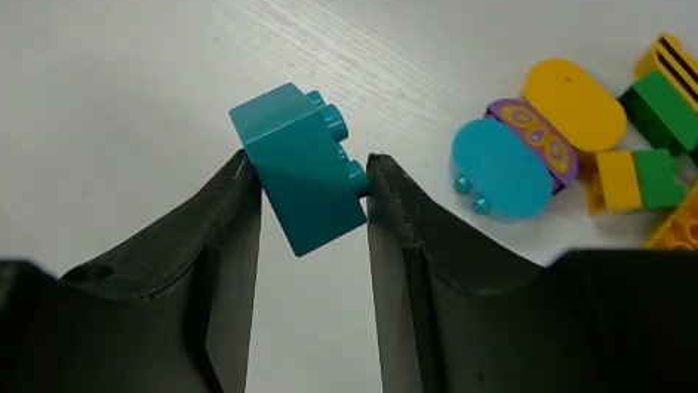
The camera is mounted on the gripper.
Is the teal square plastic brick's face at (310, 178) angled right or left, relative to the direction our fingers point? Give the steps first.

Normal (right, down, forward): (0.24, 0.45, -0.86)
Fingers: (-0.03, -0.87, 0.50)
Result: right

